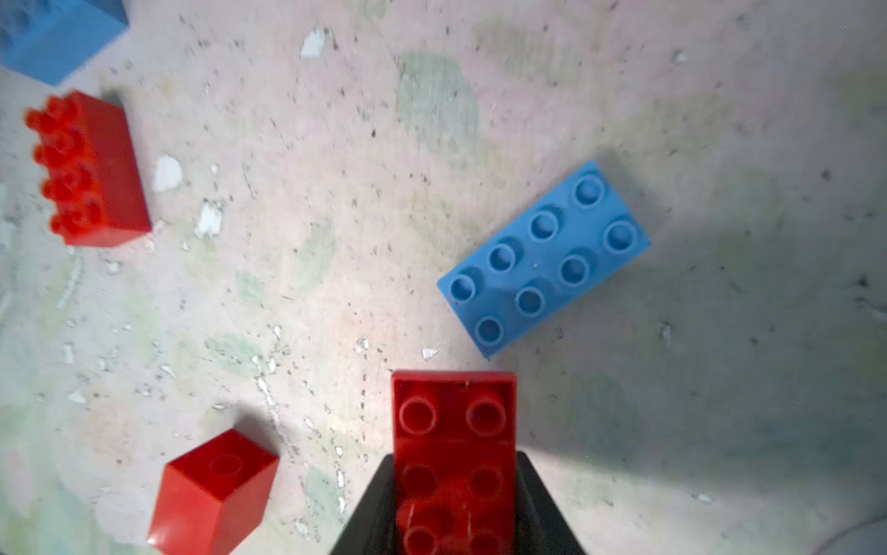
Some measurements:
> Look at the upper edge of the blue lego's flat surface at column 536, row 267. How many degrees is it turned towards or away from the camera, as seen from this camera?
Away from the camera by 2°
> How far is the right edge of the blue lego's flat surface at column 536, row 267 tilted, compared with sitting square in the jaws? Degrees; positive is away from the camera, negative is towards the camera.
-12
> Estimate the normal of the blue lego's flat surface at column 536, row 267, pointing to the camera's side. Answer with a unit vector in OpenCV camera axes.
x=-0.23, y=0.00, z=-0.97
